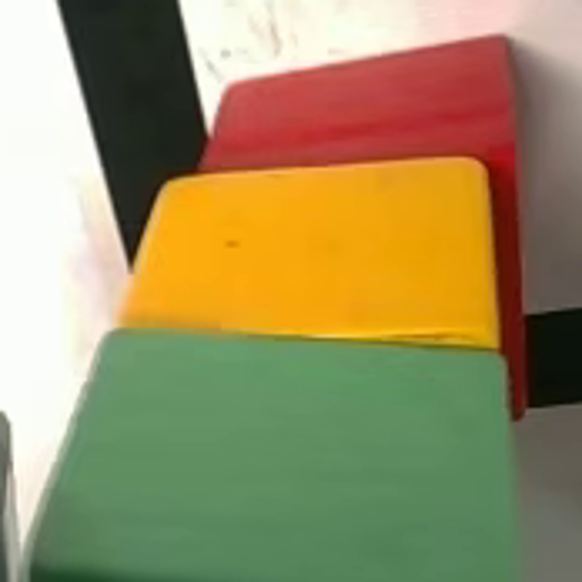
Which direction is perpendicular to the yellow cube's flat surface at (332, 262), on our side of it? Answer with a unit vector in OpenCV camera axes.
(-0.05, -0.87, -0.50)
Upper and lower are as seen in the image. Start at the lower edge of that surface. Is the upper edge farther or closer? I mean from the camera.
farther
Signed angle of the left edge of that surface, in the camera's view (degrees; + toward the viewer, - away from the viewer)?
-4
